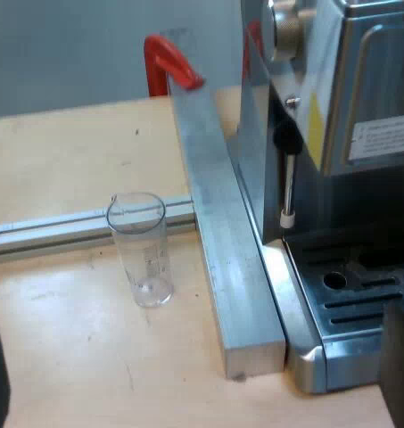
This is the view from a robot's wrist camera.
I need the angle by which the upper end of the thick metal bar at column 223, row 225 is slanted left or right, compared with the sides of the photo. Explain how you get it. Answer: Ends: upper column 189, row 75; lower column 258, row 375
Result: Left by 13°
